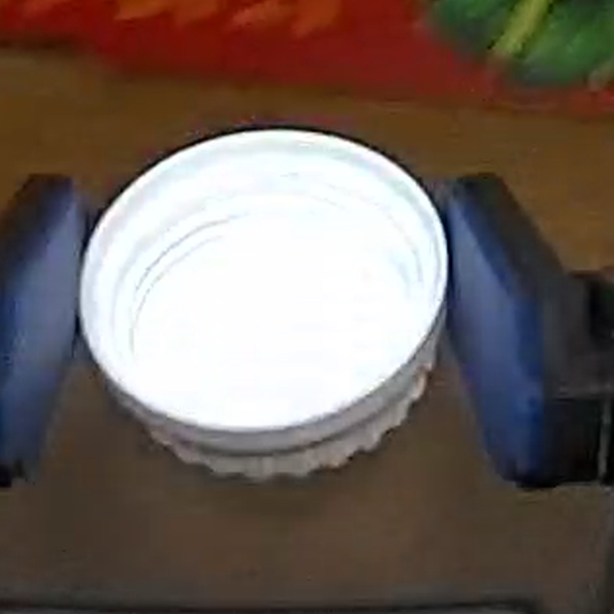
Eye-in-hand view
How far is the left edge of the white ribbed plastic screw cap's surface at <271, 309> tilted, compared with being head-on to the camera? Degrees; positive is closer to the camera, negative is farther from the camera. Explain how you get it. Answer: Normal (right, down, forward): (-0.05, -0.45, -0.89)
Result: -5
